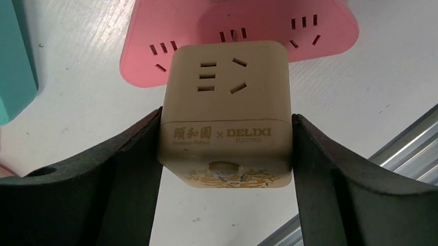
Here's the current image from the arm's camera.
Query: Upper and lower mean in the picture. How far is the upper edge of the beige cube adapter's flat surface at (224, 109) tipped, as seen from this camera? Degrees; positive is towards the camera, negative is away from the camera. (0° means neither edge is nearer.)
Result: -27
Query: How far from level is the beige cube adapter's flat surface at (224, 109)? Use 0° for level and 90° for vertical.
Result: 64°
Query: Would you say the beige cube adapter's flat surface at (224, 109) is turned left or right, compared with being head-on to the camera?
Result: left
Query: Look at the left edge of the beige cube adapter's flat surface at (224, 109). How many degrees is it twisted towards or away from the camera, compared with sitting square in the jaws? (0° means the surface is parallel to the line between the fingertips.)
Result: away by 6°
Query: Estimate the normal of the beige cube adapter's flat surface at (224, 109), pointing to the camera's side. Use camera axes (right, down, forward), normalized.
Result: (-0.17, -0.42, -0.89)
